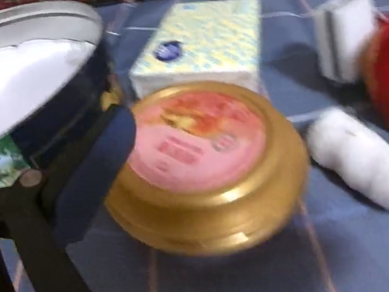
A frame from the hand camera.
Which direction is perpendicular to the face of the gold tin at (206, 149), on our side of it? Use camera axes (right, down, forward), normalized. [-0.16, -0.66, -0.73]
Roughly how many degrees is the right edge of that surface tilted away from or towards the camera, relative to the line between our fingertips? 2° towards.
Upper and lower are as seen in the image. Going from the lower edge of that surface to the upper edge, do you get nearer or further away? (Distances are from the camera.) Further away.
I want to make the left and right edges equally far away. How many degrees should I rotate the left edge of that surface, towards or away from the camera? Turn it 11° towards the camera.
